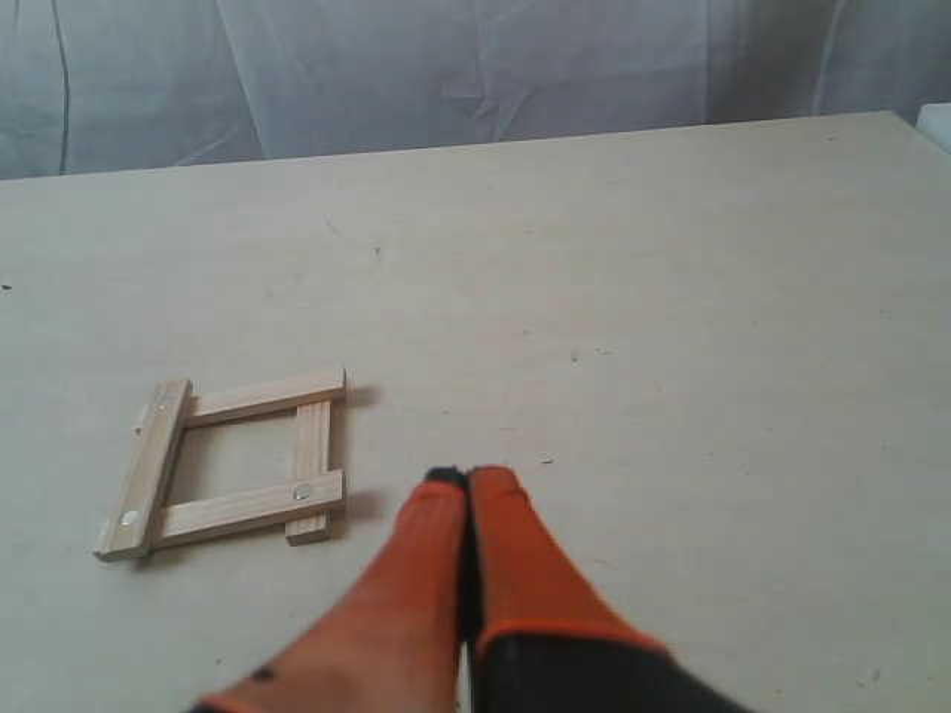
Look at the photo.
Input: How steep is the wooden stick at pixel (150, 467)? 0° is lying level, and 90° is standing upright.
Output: 1 degree
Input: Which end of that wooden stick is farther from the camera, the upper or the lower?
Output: upper
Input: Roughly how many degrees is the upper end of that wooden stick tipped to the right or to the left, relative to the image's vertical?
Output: right by 16 degrees
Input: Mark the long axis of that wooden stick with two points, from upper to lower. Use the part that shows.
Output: (176, 377) and (121, 563)
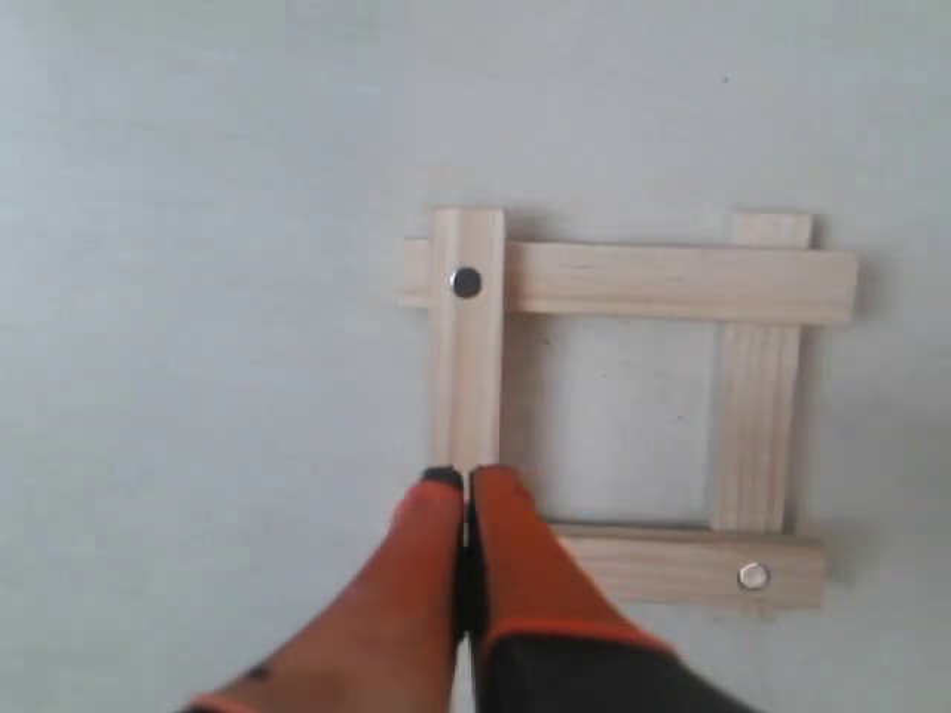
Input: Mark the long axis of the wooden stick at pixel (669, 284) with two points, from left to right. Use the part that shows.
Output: (505, 278) and (855, 291)
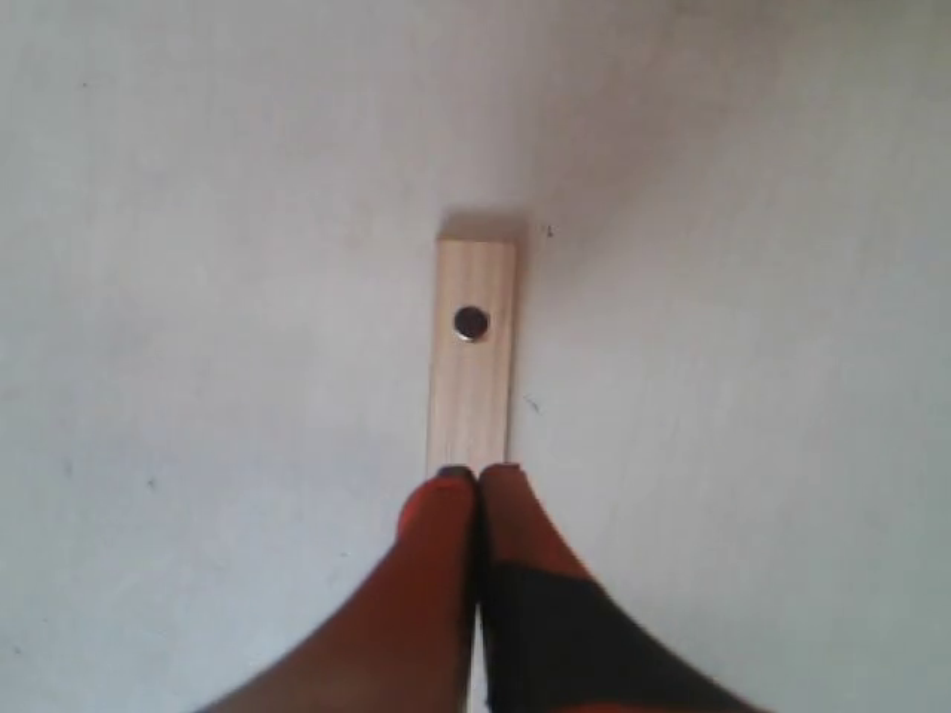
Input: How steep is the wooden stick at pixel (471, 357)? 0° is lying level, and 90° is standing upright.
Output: 1 degree
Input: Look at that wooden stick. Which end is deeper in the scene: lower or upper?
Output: lower
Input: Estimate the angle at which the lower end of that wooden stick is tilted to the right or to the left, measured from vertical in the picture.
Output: left by 3 degrees
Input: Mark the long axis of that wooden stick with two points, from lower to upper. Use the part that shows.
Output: (465, 476) and (478, 239)
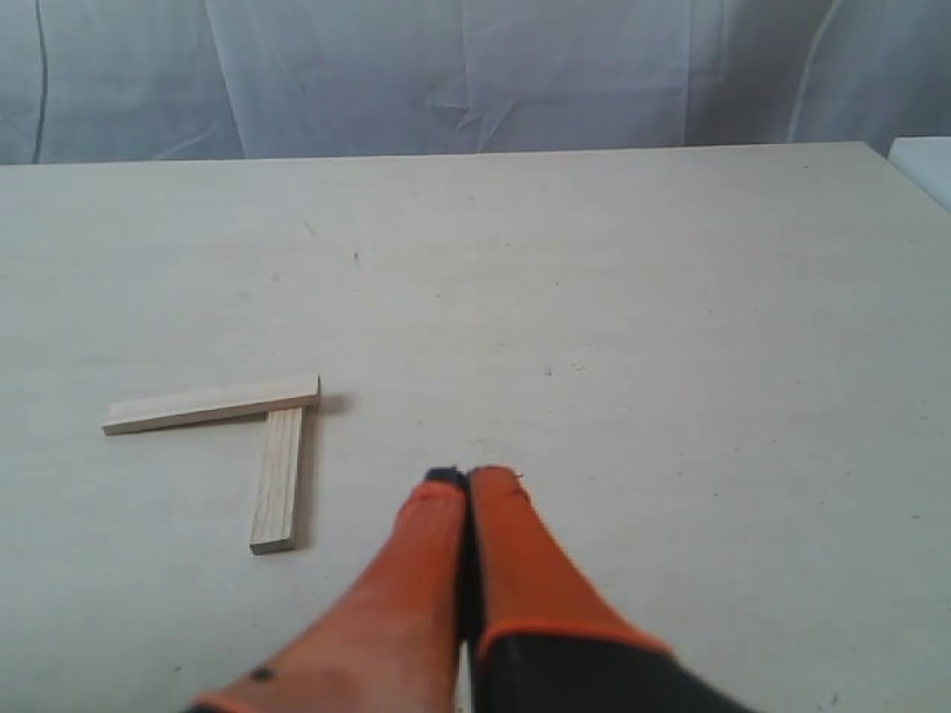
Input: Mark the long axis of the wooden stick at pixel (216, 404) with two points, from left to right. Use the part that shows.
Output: (102, 422) and (320, 387)
